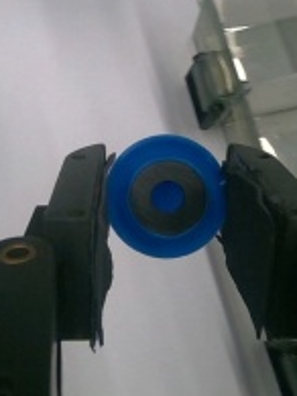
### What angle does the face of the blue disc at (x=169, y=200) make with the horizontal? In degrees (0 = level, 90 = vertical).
22 deg.

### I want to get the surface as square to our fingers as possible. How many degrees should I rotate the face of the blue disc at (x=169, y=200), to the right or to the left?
Turn it to the right by 2 deg.

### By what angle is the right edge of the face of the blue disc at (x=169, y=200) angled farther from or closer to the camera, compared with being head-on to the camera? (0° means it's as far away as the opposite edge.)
Farther from the camera by 4 deg.

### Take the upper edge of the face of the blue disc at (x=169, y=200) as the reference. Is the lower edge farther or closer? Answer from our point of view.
Farther.

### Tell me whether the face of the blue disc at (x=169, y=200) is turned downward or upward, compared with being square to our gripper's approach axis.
Upward.

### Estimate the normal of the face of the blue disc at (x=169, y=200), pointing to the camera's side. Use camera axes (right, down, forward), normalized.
(0.01, 0.20, -0.98)

